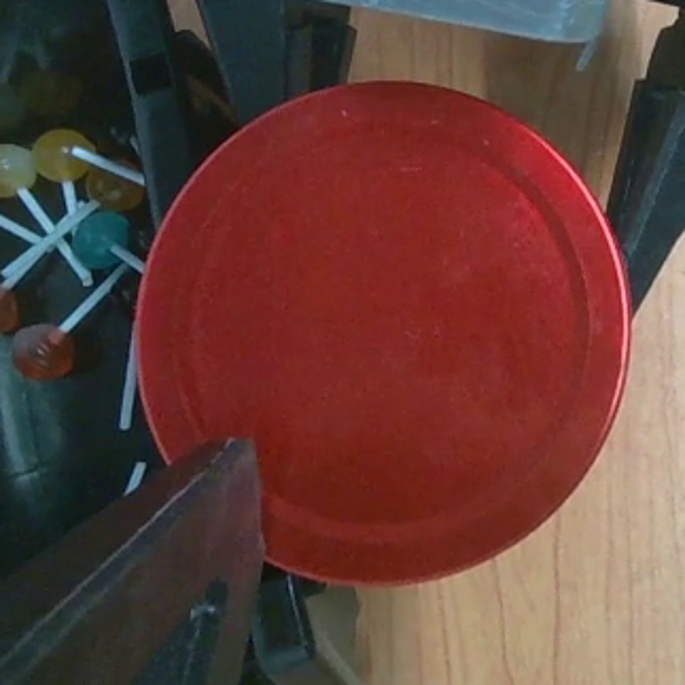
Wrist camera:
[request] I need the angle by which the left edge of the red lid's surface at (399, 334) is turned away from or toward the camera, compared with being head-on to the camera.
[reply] away from the camera by 7 degrees
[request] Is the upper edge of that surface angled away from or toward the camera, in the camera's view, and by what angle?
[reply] away from the camera by 1 degree
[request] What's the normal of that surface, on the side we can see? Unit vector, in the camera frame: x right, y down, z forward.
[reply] (-0.19, -0.01, -0.98)
